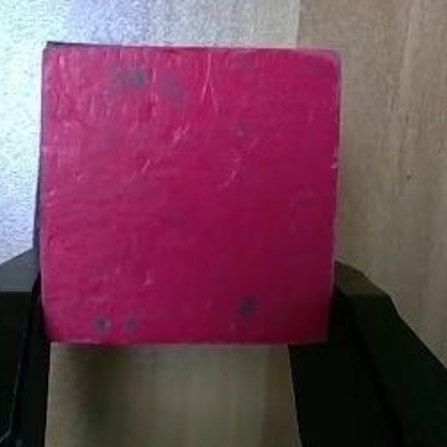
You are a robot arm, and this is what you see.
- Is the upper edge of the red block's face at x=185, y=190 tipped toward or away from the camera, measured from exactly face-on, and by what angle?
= 2 deg toward the camera.
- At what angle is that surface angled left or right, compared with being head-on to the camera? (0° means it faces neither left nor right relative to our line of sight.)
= 6 deg right.
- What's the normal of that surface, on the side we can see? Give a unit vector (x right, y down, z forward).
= [0.16, 0.08, -0.98]
